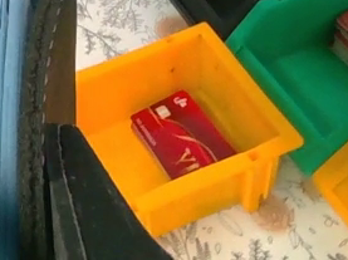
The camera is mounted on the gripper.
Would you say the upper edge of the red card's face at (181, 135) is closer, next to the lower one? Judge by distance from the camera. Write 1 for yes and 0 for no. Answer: 0
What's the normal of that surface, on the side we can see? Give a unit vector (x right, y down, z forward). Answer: x=-0.02, y=-0.49, z=-0.87
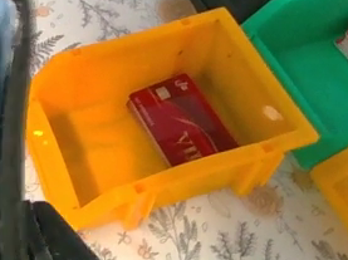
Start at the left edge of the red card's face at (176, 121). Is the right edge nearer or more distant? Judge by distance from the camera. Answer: More distant.
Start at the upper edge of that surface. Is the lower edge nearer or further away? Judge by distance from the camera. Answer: Nearer.
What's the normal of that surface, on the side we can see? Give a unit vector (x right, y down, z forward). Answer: x=0.16, y=-0.46, z=-0.87
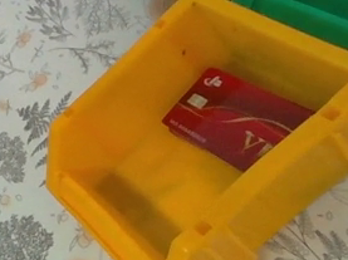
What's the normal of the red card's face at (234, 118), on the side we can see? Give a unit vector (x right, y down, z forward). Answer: x=-0.30, y=-0.40, z=-0.87
